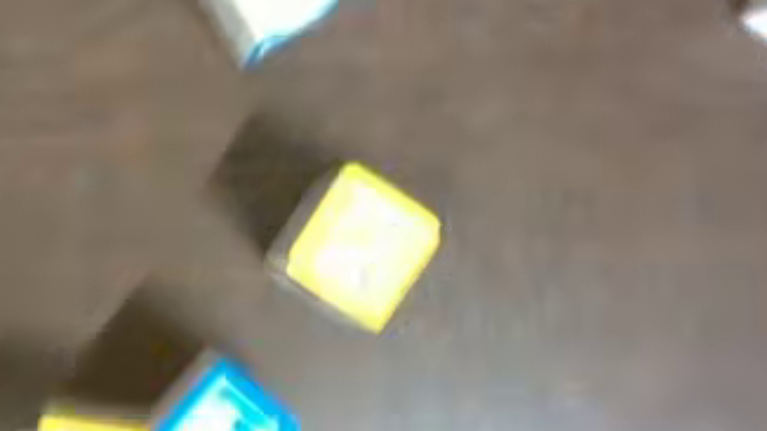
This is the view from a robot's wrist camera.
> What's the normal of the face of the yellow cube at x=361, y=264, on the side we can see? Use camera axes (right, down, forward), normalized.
[0.32, -0.06, -0.95]
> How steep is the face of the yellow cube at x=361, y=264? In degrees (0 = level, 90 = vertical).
2°
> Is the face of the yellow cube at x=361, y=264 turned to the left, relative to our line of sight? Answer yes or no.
No
